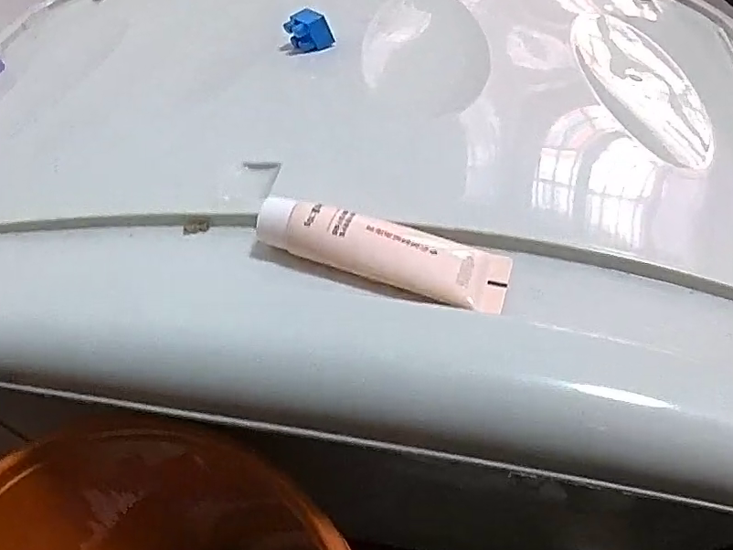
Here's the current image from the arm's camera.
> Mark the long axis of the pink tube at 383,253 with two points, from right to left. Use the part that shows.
506,297 and 257,218
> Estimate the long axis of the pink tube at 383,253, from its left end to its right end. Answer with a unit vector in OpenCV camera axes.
(0.91, 0.29, -0.31)
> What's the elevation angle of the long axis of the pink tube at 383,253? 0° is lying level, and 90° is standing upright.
1 degree.
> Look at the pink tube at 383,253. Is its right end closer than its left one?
Yes.
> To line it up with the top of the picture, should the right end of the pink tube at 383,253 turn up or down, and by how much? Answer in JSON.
{"turn": "up", "degrees": 18}
